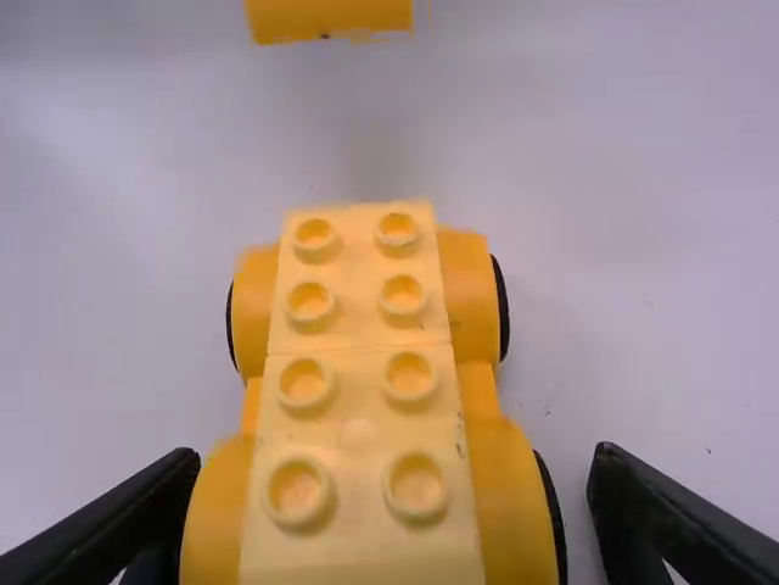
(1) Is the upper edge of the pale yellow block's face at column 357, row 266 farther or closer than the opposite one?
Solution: Farther.
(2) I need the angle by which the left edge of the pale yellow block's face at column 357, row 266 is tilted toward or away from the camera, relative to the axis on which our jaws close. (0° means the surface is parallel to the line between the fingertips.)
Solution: 0°.
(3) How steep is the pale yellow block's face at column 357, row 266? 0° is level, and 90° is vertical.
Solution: 2°.
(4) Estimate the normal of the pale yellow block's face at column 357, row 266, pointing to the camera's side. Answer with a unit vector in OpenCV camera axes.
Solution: [-0.03, -0.61, -0.79]
